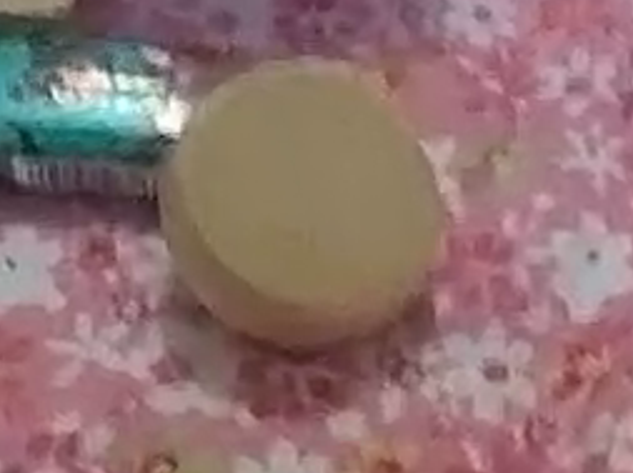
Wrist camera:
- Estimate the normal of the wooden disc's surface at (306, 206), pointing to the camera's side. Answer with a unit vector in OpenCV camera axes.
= x=0.29, y=-0.36, z=-0.89
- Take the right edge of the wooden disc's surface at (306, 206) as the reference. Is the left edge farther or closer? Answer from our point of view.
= Closer
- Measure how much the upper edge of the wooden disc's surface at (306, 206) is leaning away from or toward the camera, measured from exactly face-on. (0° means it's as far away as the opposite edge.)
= Away by 23 degrees
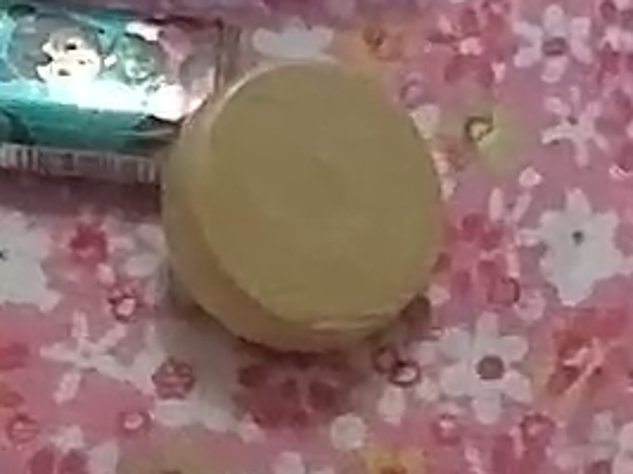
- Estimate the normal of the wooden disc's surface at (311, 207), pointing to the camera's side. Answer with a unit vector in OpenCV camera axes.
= x=0.39, y=-0.21, z=-0.90
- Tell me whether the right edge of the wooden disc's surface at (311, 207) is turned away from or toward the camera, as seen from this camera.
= Away
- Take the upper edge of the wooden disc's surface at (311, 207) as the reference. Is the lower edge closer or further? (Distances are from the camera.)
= Closer
